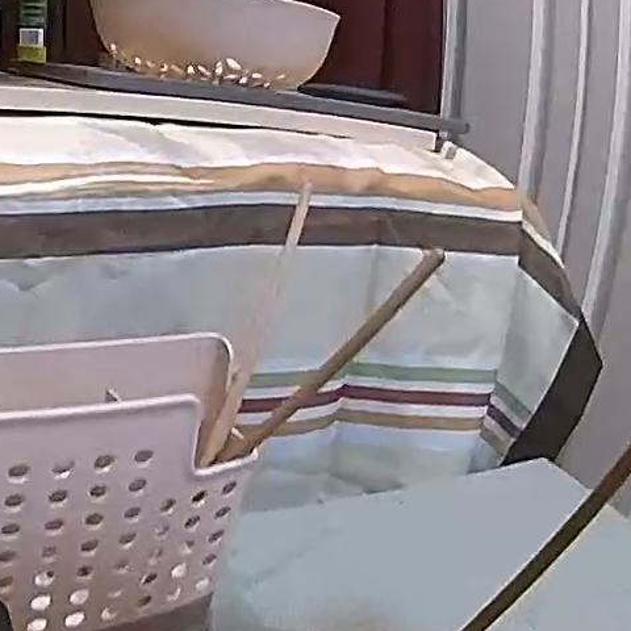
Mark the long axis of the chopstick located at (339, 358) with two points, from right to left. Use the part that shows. (442, 251) and (230, 461)
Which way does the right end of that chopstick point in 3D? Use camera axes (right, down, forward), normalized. (0.70, -0.68, -0.23)
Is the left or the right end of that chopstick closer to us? the right end
